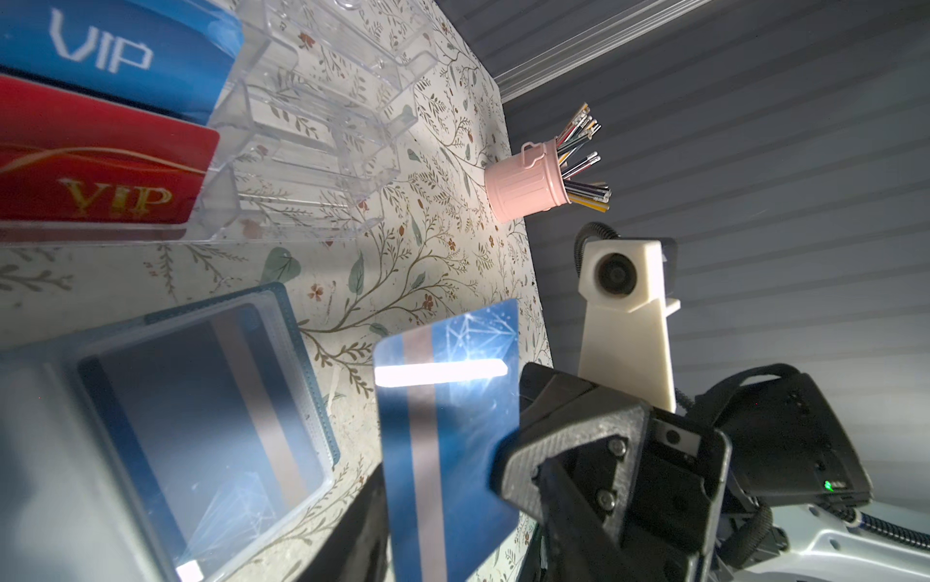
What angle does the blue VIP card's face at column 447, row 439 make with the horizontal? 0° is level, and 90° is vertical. 25°
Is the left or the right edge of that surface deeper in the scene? Right
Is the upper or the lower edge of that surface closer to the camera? Upper
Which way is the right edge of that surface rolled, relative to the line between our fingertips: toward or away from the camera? Away
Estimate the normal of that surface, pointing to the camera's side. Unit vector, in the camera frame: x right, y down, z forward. (0.67, 0.09, -0.74)
